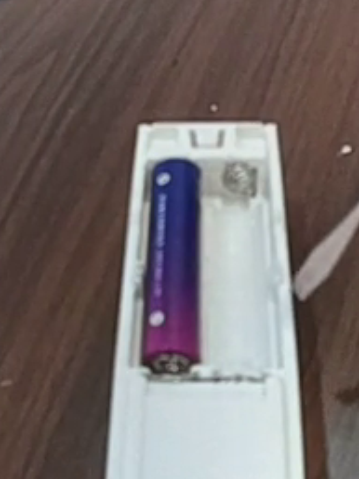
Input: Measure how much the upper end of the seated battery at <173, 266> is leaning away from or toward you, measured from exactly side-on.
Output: Away from me by 37°
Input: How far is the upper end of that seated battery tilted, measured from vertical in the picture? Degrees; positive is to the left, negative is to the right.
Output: -1
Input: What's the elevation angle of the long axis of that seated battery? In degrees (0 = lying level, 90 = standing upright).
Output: 1°
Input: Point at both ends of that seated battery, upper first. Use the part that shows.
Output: <176, 158> and <171, 374>
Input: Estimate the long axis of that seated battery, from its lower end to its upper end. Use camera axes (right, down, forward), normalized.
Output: [0.02, -0.78, 0.62]
